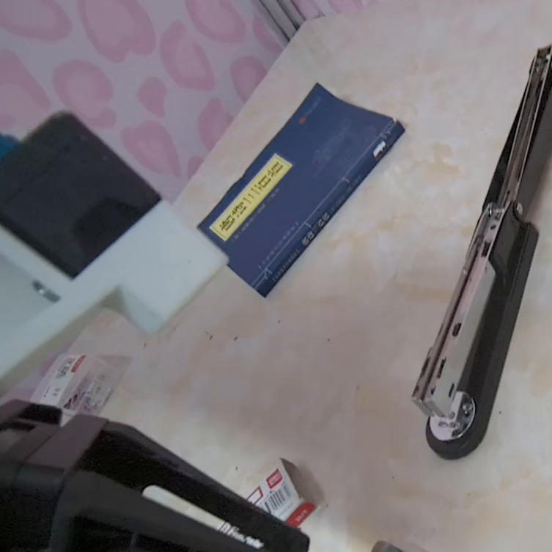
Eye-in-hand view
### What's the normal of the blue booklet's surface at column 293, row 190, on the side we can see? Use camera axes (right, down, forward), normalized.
[-0.64, -0.57, -0.51]

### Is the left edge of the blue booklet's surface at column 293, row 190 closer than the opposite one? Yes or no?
no

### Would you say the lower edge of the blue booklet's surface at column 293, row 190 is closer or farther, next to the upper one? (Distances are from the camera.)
closer

